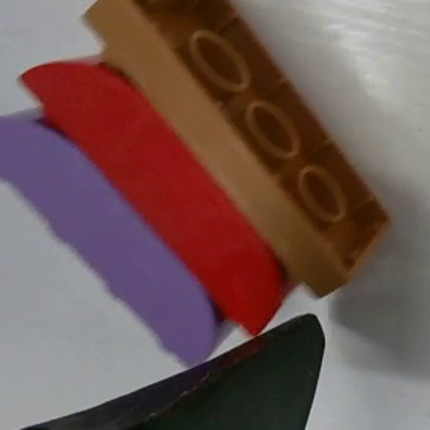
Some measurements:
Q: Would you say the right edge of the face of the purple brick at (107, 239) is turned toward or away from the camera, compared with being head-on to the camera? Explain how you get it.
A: Normal (right, down, forward): [-0.52, 0.37, -0.77]
Result: Toward the camera
